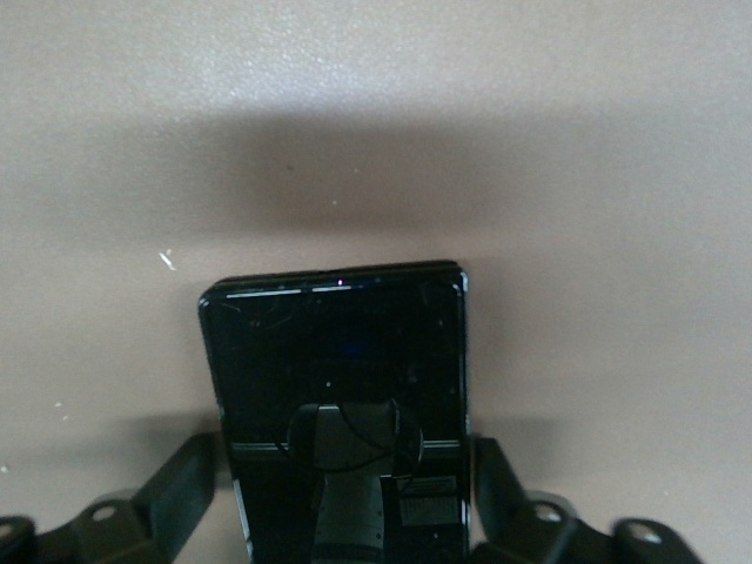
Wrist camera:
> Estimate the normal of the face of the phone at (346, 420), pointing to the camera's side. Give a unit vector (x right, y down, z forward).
x=0.01, y=0.25, z=-0.97
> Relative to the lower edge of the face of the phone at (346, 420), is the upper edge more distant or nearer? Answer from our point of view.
Nearer.
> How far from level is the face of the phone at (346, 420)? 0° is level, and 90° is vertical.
4°.
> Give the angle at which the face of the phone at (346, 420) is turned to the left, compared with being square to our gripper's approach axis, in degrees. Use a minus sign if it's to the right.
0
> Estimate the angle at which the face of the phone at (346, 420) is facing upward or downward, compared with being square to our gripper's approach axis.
Downward by 8°.
